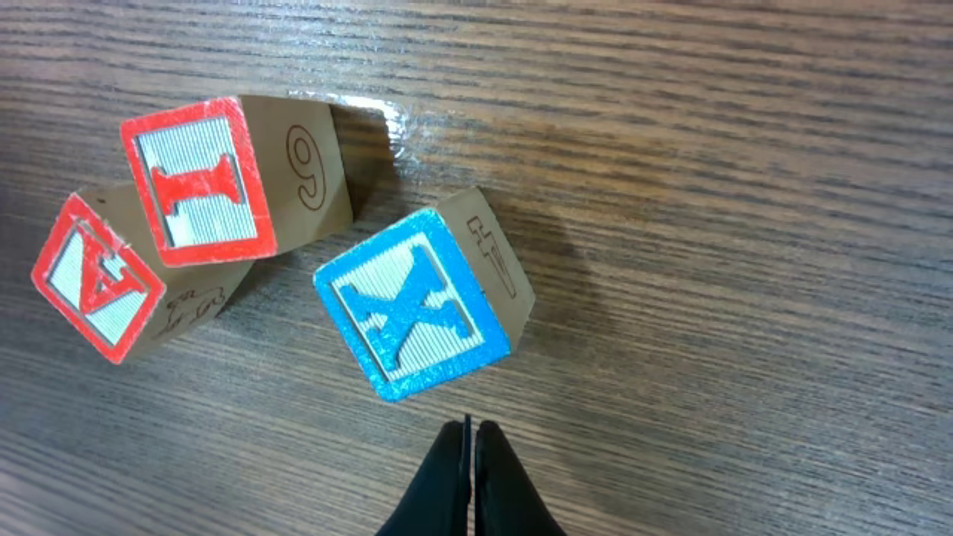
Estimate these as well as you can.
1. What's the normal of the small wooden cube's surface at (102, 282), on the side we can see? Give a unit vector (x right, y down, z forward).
x=-0.26, y=0.27, z=-0.93
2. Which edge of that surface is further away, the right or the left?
left
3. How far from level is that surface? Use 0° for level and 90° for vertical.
0°
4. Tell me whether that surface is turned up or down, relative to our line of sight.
down
